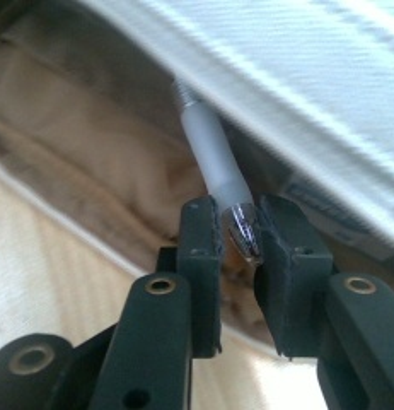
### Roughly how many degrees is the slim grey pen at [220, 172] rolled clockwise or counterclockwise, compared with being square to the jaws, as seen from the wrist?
CCW by 25 degrees

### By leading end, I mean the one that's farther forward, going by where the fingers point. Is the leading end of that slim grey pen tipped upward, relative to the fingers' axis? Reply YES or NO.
YES

